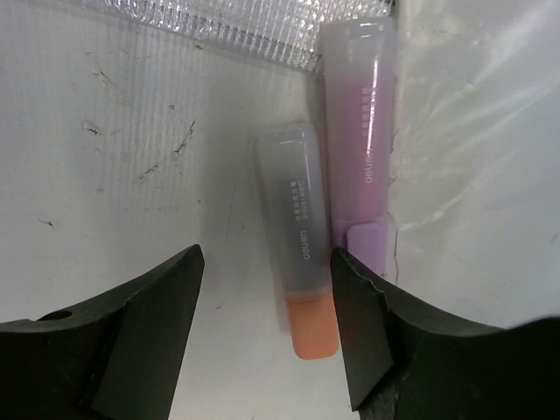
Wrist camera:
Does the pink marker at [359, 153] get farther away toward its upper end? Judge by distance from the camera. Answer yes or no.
No.
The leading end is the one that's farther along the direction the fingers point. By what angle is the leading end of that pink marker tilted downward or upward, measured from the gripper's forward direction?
Up by 62°.
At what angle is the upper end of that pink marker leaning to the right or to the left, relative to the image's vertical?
0°.
